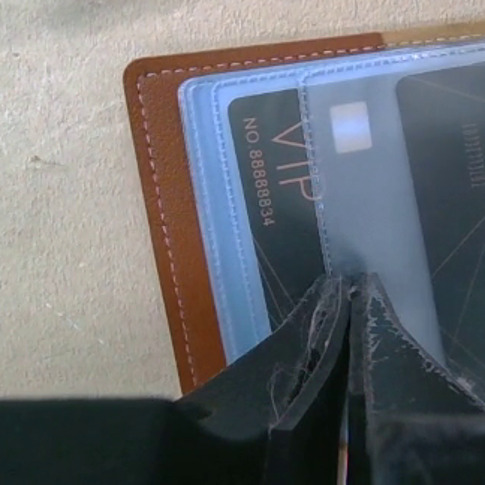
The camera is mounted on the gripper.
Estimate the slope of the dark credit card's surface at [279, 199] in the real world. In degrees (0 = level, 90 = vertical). 6°
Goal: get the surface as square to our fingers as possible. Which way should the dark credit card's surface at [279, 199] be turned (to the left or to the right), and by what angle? Turn it 2° to the left
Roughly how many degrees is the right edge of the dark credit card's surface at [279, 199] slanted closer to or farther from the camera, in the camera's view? 8° closer to the camera
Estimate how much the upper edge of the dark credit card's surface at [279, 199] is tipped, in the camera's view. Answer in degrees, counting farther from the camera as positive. -12
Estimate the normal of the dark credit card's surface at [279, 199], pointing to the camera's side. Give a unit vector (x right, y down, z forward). x=-0.18, y=0.27, z=-0.95
